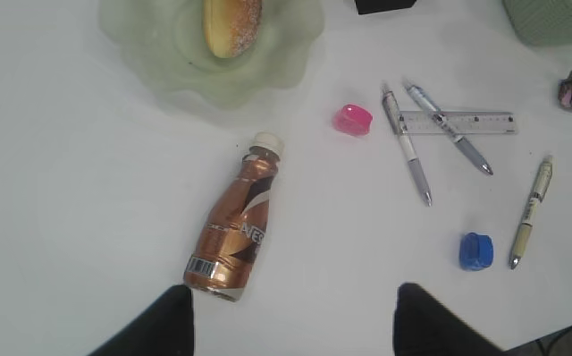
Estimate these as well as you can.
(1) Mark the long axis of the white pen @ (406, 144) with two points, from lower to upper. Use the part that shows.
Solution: (431, 205) and (381, 83)
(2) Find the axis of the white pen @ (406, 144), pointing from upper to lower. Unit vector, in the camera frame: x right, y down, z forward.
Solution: x=0.34, y=0.93, z=-0.16
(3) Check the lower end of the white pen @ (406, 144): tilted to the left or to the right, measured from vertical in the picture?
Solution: To the right
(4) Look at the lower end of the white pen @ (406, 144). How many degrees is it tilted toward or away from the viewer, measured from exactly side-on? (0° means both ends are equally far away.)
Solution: Toward the viewer by 7 deg
